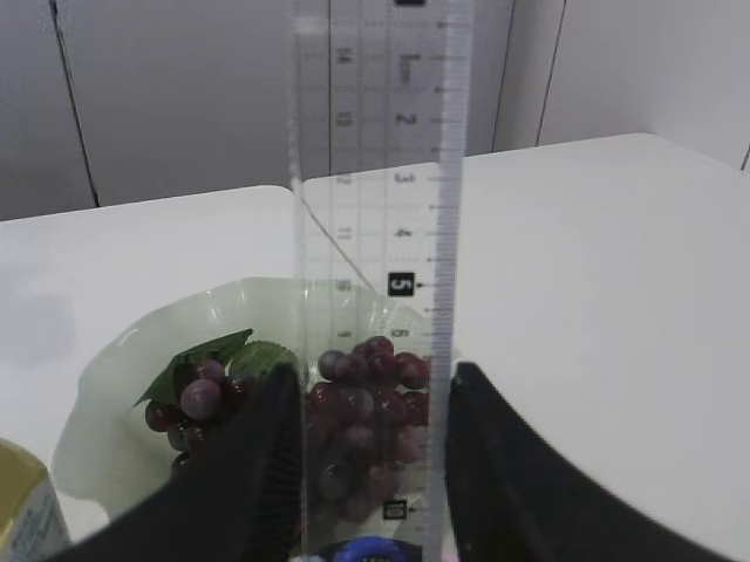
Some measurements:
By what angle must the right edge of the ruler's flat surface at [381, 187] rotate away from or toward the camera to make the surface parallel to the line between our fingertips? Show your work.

Normal (right, down, forward): (-0.04, 0.27, -0.96)
Line between the fingertips: (1.00, -0.01, 0.02)
Result: turn it away from the camera by 4 degrees

